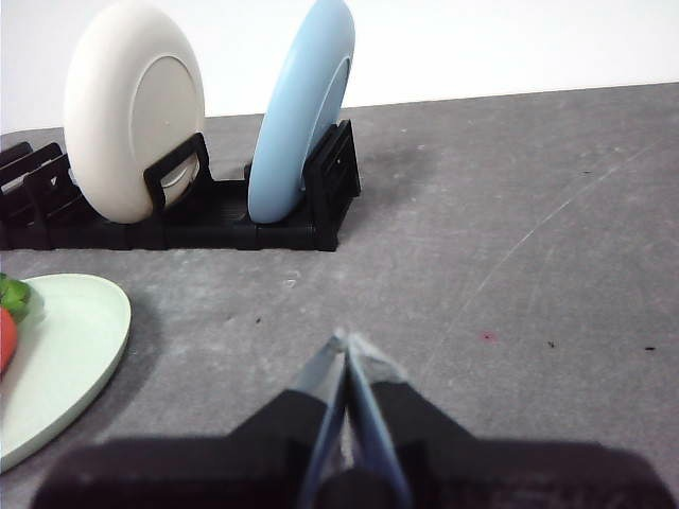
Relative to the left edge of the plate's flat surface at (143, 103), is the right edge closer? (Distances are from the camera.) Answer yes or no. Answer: No
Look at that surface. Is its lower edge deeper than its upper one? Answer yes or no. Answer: Yes
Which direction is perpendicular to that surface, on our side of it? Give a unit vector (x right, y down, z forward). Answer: (0.97, 0.25, -0.07)
